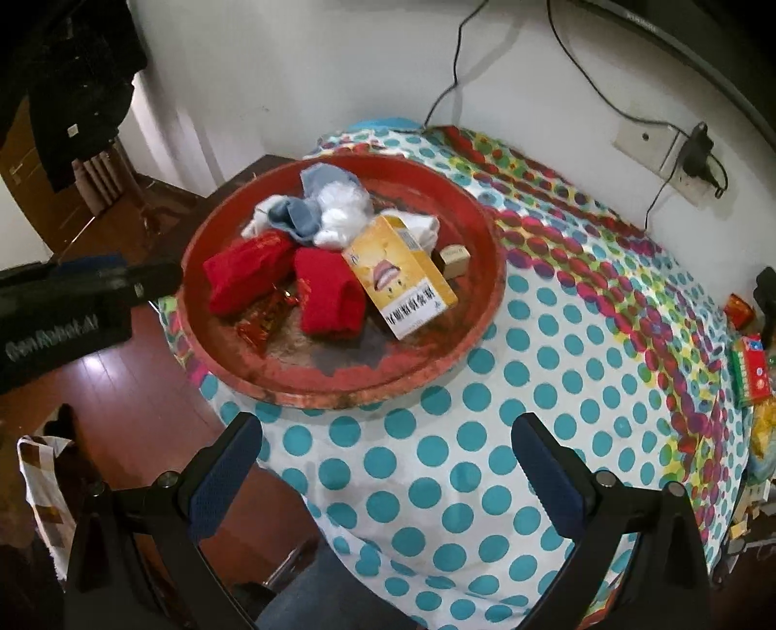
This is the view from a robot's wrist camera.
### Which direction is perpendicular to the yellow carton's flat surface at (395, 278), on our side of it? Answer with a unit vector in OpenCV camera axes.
x=-0.44, y=0.24, z=-0.86

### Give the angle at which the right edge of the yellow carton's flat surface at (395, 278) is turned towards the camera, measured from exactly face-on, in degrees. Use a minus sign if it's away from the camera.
25

